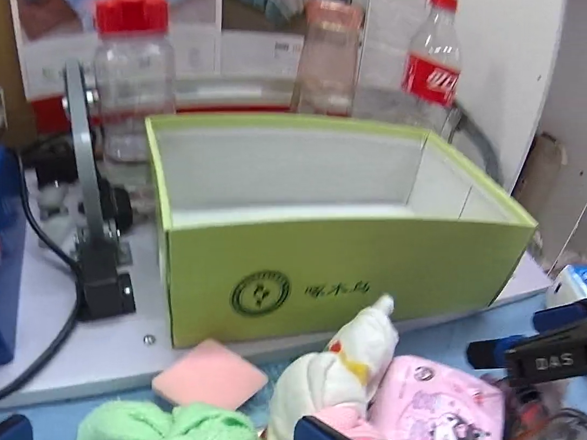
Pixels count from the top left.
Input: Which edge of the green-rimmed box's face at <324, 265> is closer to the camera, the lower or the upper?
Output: Upper
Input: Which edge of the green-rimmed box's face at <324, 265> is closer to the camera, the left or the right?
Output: Left
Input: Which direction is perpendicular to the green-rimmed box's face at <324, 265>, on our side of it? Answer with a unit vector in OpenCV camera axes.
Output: x=0.36, y=0.54, z=-0.76
